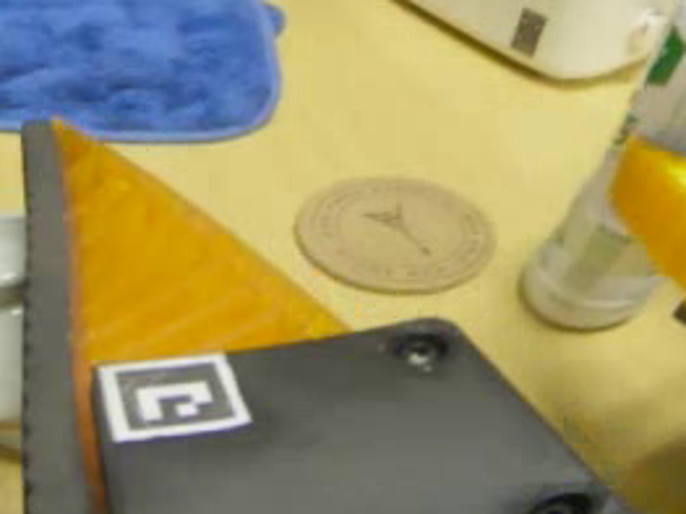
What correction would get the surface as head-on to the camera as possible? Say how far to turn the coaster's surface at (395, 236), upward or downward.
turn it 49 deg down

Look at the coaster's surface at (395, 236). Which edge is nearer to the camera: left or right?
left

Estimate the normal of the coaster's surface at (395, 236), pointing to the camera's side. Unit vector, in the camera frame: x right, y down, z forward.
(0.21, -0.71, -0.67)

